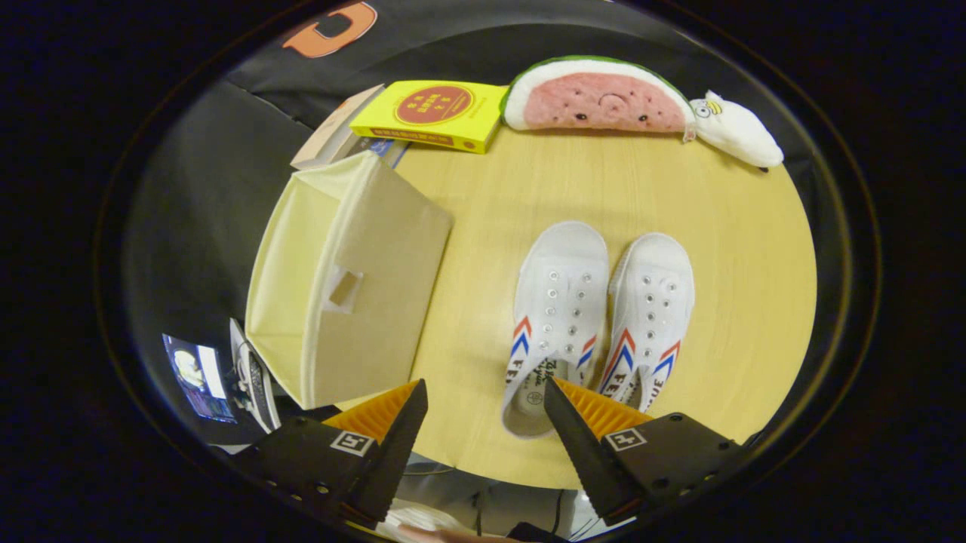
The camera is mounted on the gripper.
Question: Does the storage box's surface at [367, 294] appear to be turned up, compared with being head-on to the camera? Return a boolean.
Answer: false

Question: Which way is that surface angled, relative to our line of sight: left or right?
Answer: right

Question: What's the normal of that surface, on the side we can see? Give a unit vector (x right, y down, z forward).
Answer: (0.90, 0.19, -0.39)

